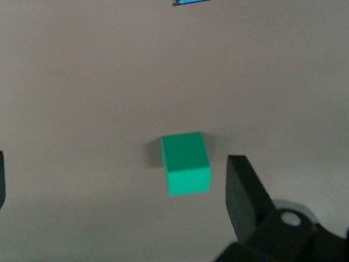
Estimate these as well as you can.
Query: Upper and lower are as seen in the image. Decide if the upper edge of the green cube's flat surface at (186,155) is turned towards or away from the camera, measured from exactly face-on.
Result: Away from the camera
